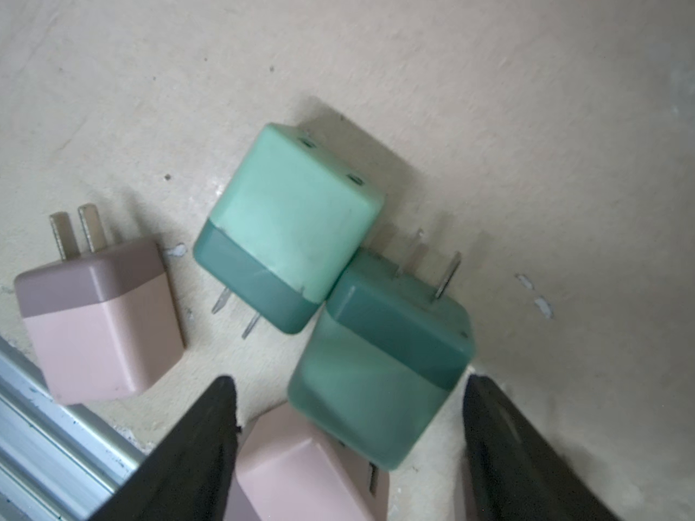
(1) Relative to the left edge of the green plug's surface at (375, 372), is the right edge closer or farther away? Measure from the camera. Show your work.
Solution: Normal (right, down, forward): x=-0.21, y=0.28, z=-0.94
Result: Closer
